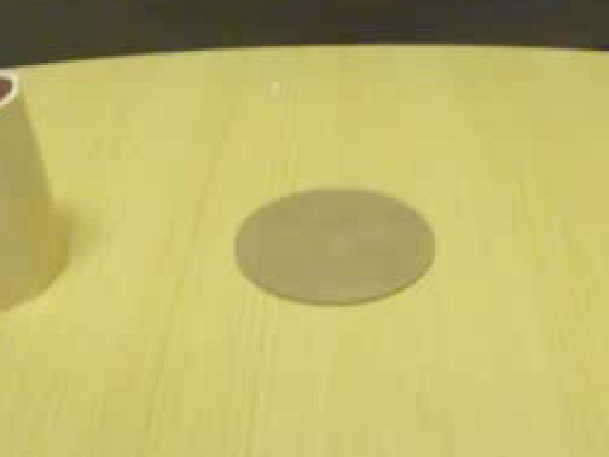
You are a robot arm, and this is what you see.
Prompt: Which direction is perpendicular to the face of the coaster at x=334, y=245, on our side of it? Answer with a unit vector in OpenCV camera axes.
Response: [-0.05, -0.80, -0.60]

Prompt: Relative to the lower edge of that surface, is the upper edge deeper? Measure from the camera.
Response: Yes

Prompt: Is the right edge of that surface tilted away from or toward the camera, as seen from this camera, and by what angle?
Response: Toward the camera by 2 degrees

